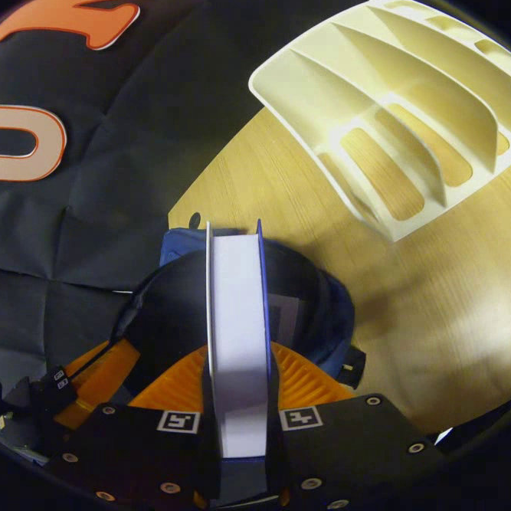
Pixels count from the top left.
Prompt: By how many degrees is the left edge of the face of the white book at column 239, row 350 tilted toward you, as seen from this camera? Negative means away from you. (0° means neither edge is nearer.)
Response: 0

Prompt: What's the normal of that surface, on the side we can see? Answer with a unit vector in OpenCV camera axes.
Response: [0.05, -0.40, -0.91]

